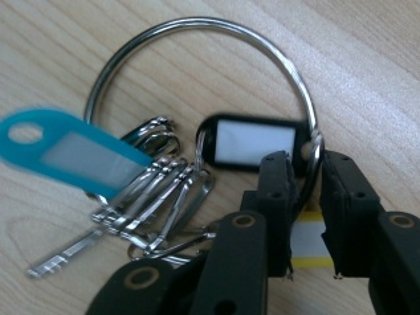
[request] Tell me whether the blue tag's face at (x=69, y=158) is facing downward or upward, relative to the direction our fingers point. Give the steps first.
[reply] Normal (right, down, forward): x=0.25, y=0.60, z=-0.76
Fingers: x=0.22, y=-0.30, z=0.93
Result: downward
